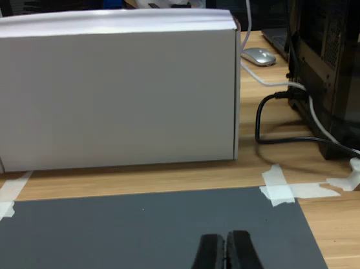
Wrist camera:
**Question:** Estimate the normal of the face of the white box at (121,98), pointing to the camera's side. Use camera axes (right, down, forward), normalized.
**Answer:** x=0.01, y=0.53, z=-0.85

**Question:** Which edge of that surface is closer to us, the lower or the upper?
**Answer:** the upper edge

